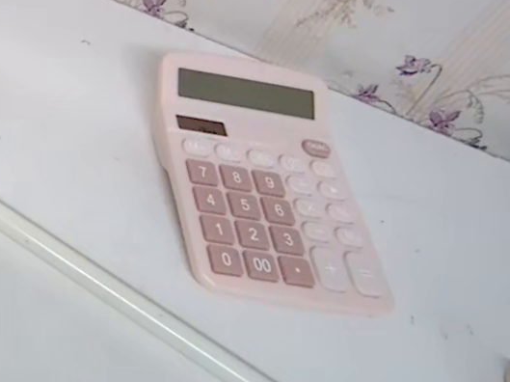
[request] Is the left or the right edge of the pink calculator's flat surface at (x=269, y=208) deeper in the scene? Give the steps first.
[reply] Normal (right, down, forward): x=0.55, y=-0.46, z=-0.70
Result: right
